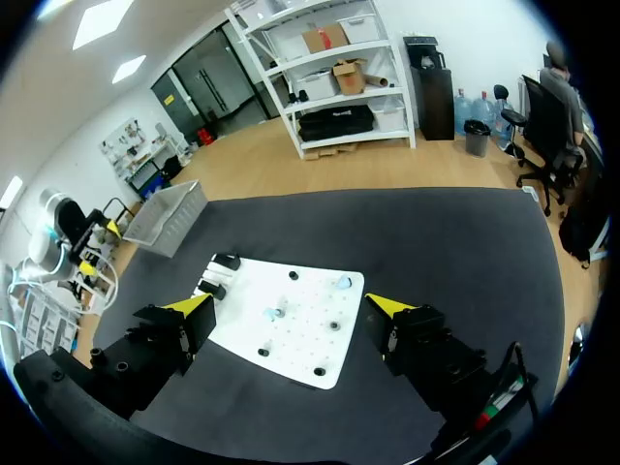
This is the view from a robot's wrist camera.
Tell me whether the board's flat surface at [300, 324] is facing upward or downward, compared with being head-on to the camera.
Up.
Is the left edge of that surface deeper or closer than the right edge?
Deeper.
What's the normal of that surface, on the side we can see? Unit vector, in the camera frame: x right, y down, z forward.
[-0.31, -0.61, -0.73]
